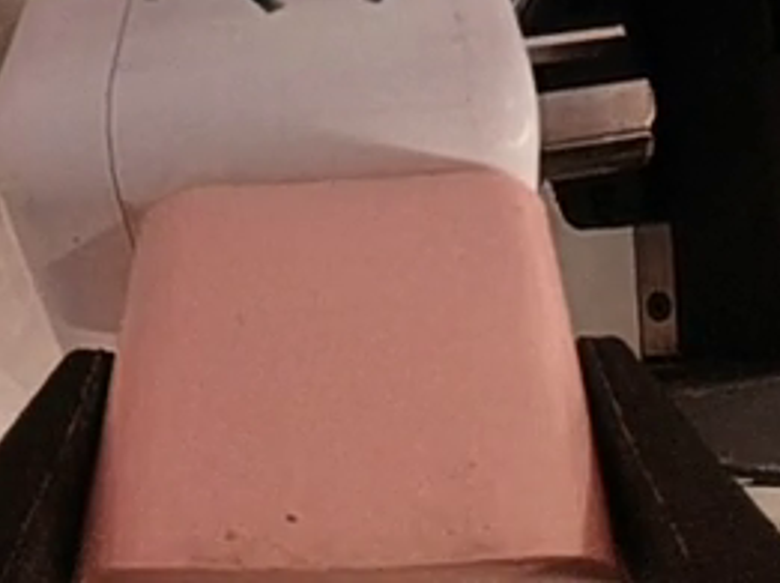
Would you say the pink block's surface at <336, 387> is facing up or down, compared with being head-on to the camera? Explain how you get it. Normal (right, down, forward): x=-0.05, y=-0.62, z=-0.78
Result: up
